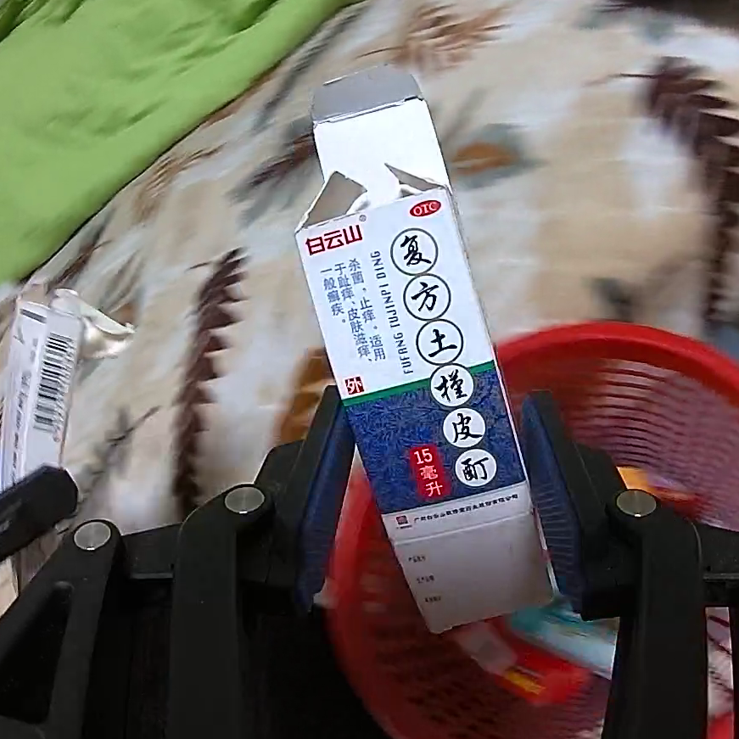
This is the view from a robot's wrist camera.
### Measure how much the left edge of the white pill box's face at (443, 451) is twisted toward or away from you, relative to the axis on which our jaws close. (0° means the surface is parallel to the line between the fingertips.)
1° toward me

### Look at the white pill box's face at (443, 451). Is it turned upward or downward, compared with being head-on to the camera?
Downward

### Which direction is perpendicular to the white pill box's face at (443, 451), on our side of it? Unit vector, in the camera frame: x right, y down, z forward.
x=-0.10, y=0.21, z=-0.97

